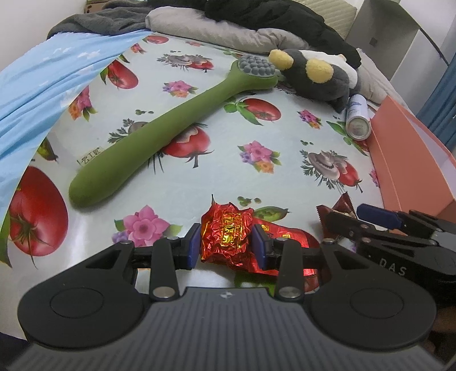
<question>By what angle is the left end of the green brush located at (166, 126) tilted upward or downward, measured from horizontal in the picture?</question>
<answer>Downward by 36 deg.</answer>
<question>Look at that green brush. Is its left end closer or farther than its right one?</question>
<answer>Closer.</answer>
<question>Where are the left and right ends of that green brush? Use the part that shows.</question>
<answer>(73, 205) and (271, 61)</answer>
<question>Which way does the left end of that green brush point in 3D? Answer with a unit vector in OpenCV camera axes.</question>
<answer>x=-0.45, y=0.63, z=-0.63</answer>
